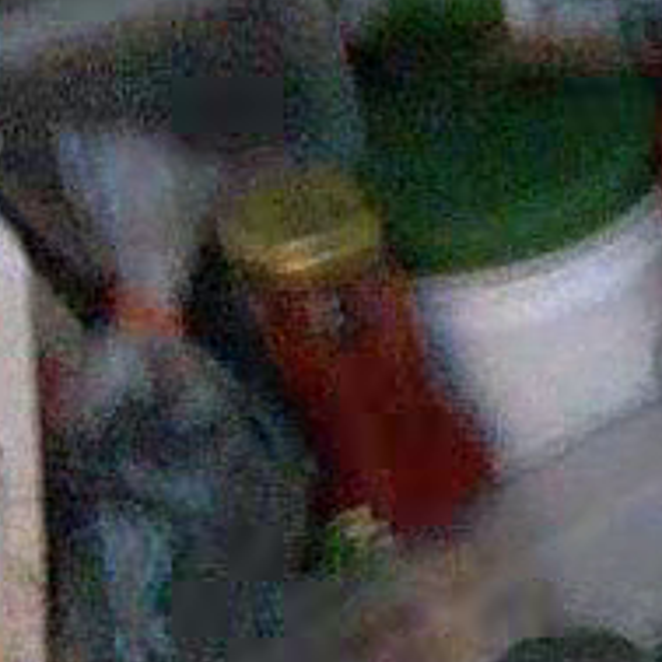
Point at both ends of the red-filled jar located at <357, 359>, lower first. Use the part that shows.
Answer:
<432, 529> and <276, 177>
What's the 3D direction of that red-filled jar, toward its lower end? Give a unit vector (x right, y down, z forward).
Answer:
[0.32, 0.83, 0.46]
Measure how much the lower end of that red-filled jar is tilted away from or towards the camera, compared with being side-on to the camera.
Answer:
Away from the camera by 29°.
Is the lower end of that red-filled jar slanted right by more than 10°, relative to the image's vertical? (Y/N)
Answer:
Y
